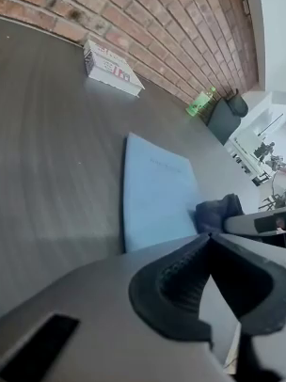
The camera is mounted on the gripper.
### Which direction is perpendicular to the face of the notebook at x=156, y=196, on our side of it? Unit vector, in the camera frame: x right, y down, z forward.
x=0.47, y=-0.53, z=-0.71

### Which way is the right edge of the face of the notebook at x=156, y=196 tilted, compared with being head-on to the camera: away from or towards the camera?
away

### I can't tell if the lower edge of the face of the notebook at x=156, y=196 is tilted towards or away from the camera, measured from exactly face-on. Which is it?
towards

